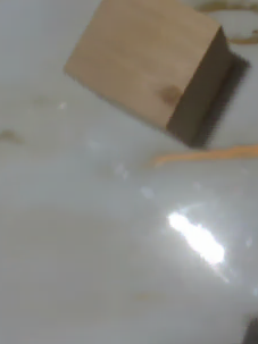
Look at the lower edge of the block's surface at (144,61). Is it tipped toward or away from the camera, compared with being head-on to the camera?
Toward
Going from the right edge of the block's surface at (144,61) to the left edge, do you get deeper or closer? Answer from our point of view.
Deeper
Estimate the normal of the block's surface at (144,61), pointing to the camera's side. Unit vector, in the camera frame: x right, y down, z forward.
(-0.32, -0.11, -0.94)
